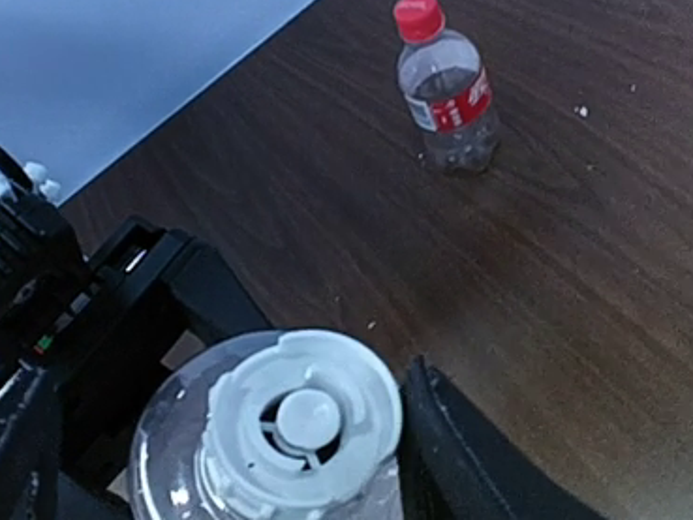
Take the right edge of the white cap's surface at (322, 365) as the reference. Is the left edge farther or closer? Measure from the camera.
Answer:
closer
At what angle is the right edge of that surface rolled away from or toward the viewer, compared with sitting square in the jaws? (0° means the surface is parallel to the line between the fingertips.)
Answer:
away by 1 degree
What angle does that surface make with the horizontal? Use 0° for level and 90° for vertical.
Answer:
34 degrees
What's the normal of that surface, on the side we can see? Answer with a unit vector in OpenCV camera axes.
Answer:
x=0.18, y=-0.24, z=-0.96
